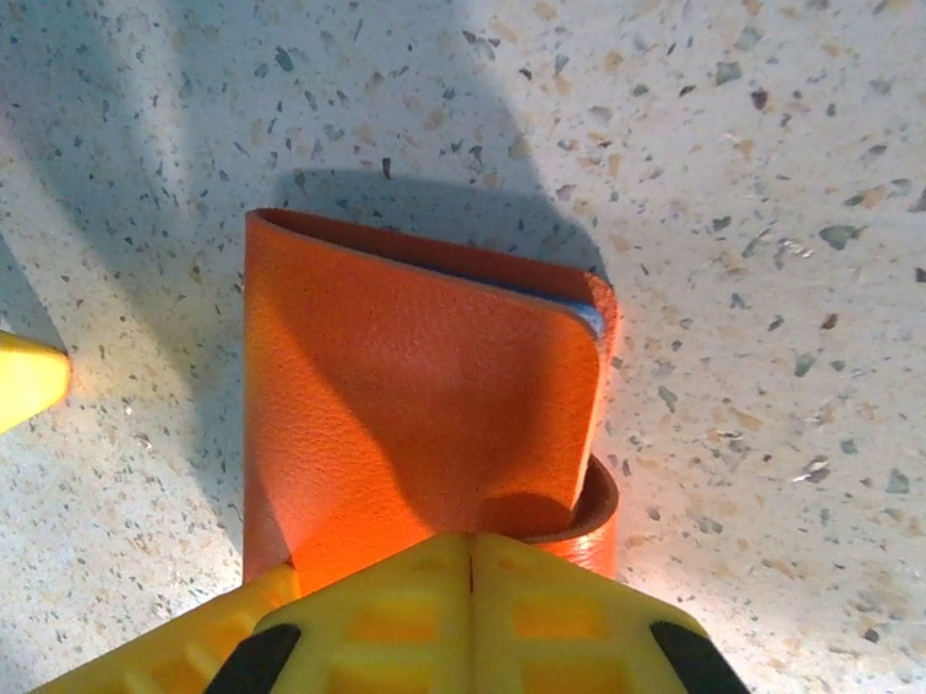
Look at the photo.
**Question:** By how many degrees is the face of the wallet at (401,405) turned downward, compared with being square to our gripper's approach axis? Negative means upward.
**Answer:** -8

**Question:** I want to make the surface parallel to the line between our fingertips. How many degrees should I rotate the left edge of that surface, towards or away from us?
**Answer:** turn it towards us by 22 degrees

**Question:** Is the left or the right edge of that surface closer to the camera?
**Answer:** right

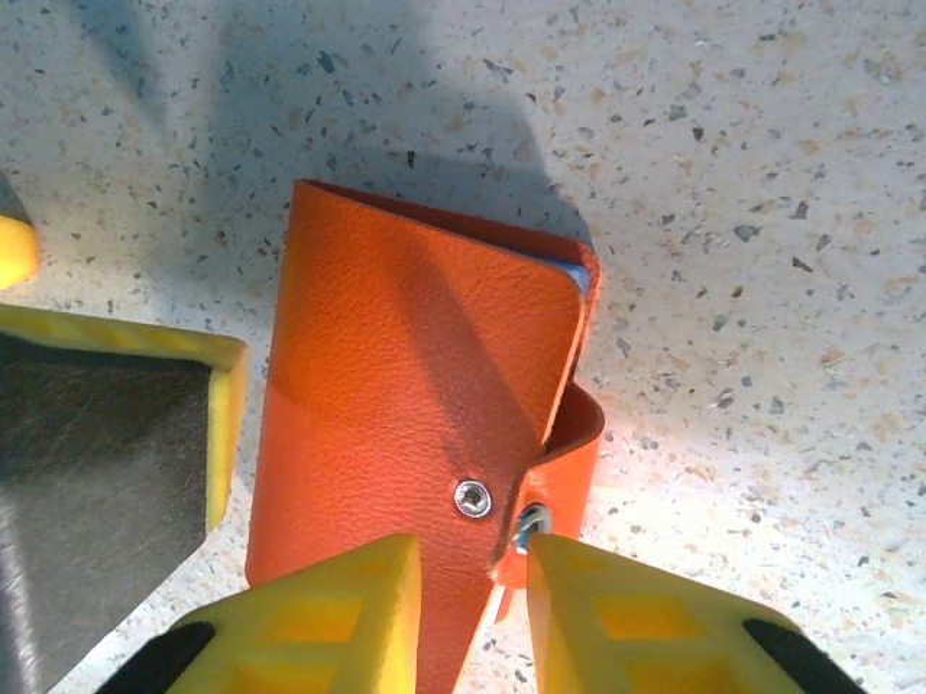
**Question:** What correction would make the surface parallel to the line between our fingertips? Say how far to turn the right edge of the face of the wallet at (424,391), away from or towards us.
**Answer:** turn it away from us by 20 degrees

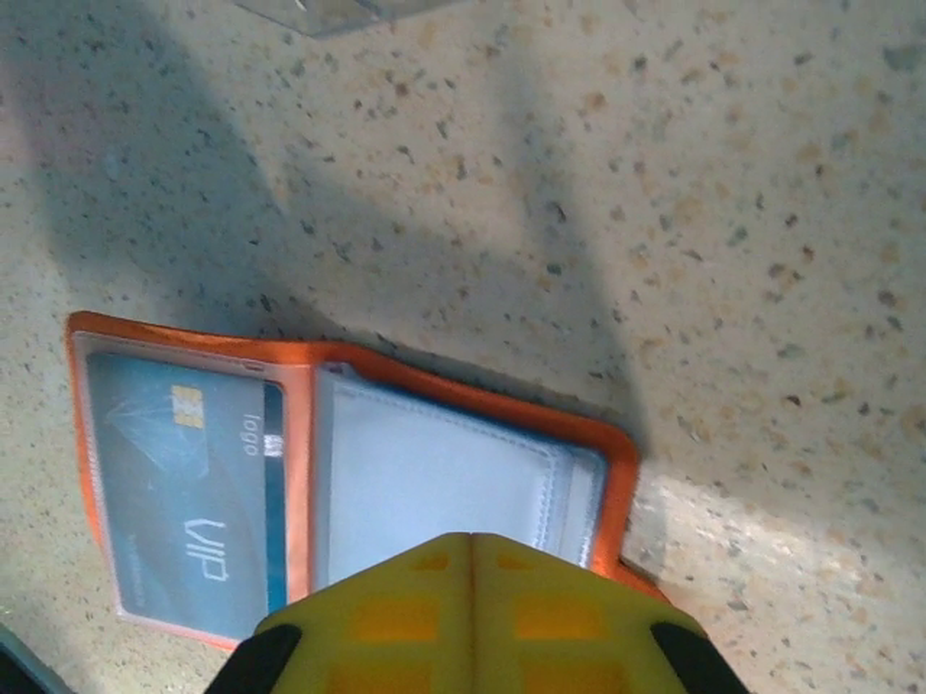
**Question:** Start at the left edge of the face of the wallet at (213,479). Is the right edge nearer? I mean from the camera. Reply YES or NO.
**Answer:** YES

